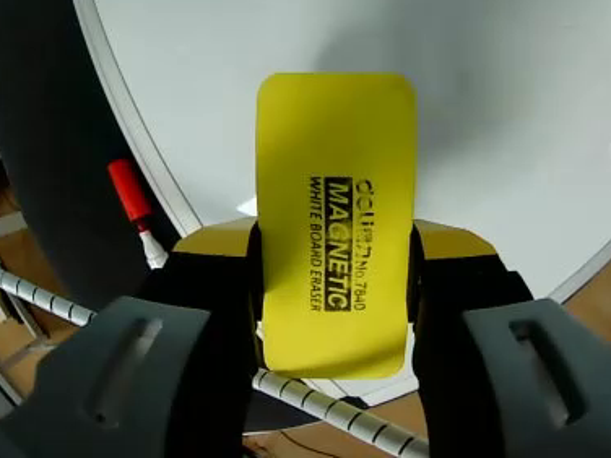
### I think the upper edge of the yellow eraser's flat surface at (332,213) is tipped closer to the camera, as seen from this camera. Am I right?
Yes

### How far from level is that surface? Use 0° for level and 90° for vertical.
10 degrees

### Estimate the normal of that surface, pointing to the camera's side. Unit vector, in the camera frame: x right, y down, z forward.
x=-0.05, y=0.24, z=-0.97

